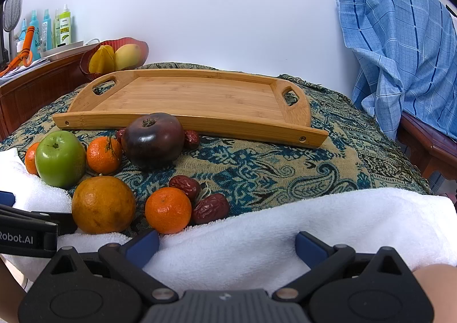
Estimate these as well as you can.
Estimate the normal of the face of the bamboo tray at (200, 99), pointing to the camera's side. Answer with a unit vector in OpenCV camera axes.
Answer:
[0.09, -0.81, -0.58]
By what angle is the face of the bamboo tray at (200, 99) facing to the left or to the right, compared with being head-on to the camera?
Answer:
4° right.
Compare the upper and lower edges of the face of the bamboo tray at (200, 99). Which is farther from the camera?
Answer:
Upper.
